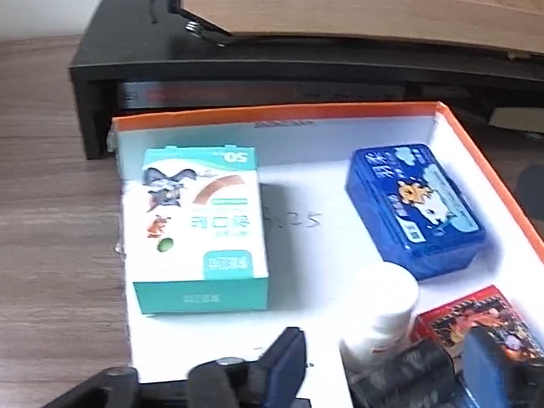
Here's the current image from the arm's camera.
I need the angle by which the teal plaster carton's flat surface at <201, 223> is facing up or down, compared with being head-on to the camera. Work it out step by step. Normal (right, down, forward): [0.06, -0.69, -0.73]
Result: 41° up
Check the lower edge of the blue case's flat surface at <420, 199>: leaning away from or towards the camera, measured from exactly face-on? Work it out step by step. Normal (right, down, forward): [0.06, -0.68, -0.73]
Result: Towards the camera
